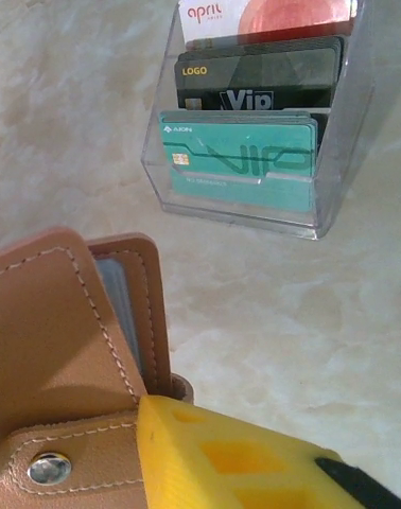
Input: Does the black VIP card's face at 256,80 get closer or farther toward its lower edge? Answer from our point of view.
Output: farther
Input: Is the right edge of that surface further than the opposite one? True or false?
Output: false
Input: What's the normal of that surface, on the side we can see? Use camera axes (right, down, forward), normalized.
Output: [-0.47, 0.51, -0.72]
